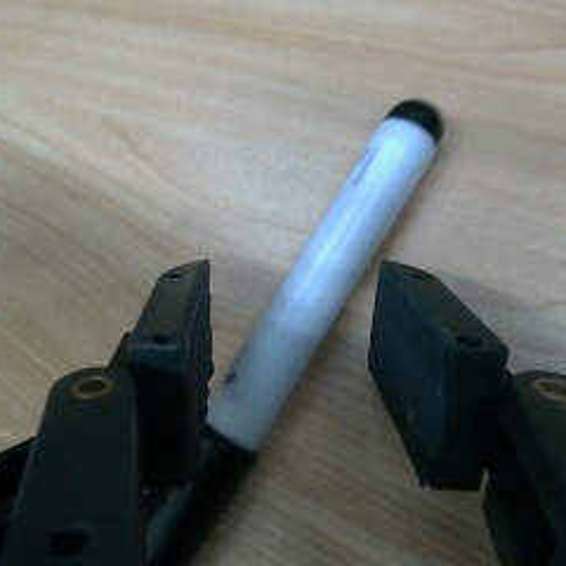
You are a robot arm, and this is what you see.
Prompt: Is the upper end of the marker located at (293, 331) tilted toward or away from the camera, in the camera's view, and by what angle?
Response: Away from the camera by 8 deg.

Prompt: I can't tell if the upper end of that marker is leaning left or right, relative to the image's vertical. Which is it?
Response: Right.

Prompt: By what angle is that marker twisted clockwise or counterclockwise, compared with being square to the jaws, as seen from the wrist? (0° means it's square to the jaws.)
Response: Clockwise by 34 deg.

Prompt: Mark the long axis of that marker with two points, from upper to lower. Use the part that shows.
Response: (427, 104) and (154, 565)

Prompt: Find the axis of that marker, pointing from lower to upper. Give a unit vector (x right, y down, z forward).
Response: x=0.51, y=-0.84, z=0.18

